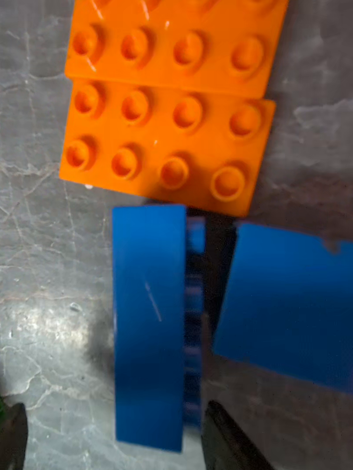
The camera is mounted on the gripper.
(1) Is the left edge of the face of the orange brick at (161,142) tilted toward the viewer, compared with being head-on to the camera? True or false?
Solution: False.
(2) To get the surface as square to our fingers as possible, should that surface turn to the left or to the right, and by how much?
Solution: Turn it 19° right.
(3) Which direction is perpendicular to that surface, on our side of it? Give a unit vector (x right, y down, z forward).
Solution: x=-0.10, y=0.07, z=-0.99
